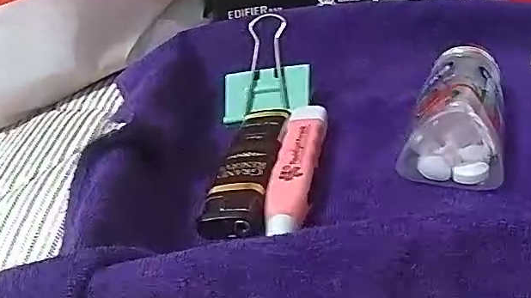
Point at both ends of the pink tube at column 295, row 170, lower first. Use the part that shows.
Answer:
column 280, row 238 and column 312, row 104
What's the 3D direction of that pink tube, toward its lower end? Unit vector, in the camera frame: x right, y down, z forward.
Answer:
x=-0.17, y=0.56, z=-0.81
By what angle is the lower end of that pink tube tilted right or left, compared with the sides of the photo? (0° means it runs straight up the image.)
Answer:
13 deg left.
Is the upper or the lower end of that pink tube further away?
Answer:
Upper.
